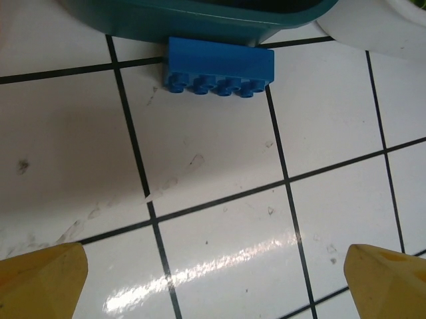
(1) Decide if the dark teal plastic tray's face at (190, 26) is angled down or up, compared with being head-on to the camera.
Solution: Down.
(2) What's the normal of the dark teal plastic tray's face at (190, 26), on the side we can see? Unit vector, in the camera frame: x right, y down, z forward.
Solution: x=-0.05, y=0.99, z=0.16
